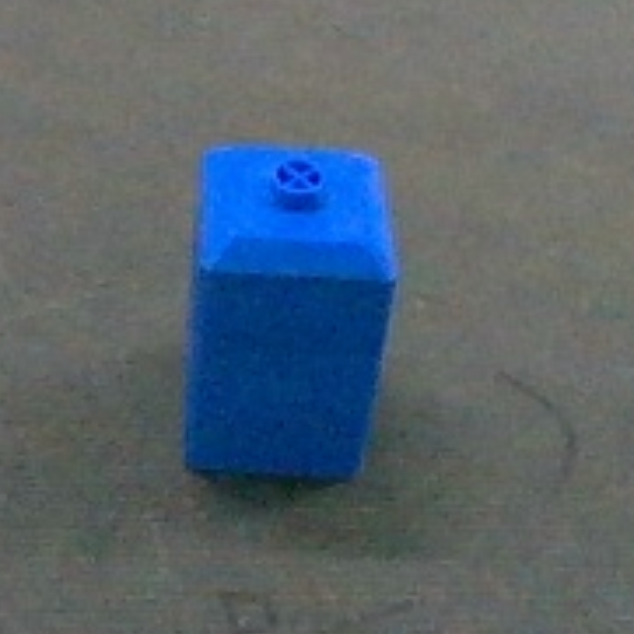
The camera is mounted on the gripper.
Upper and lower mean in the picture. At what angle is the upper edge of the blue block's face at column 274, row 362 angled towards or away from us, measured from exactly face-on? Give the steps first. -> Normal (right, down, forward): x=0.06, y=0.68, z=-0.73
Result: 45 degrees towards
